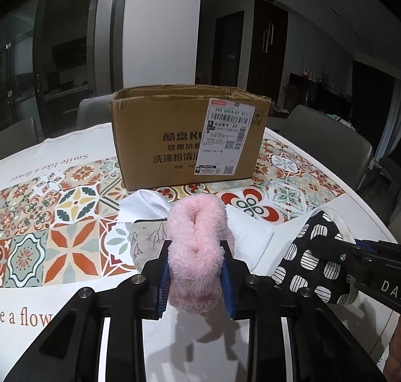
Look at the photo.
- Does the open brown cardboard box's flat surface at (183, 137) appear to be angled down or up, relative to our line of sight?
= Down.
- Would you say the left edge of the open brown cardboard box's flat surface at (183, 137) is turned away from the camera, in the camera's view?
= No.
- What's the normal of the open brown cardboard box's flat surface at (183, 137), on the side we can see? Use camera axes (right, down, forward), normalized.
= x=0.26, y=0.63, z=-0.73
